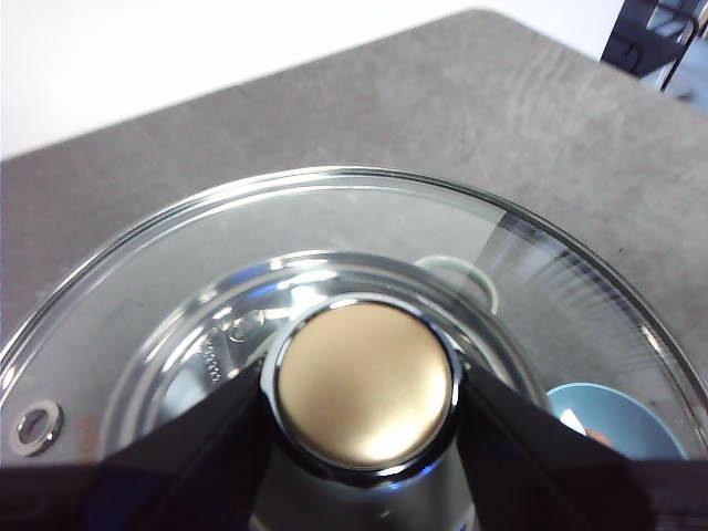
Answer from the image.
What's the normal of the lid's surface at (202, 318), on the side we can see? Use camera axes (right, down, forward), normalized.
(0.05, -0.47, -0.88)
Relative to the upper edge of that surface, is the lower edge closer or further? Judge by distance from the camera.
closer
